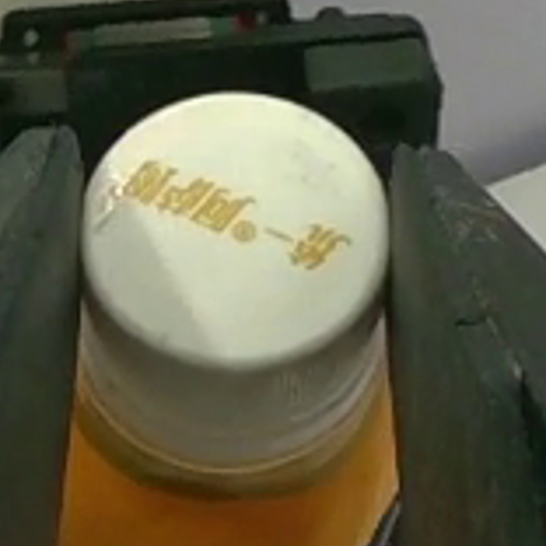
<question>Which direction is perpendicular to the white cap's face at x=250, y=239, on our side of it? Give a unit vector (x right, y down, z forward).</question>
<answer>(0.02, -0.38, -0.93)</answer>
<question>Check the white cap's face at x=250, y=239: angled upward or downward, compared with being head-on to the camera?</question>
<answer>Up.</answer>
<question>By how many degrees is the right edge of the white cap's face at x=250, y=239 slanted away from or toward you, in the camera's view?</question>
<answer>0 degrees.</answer>
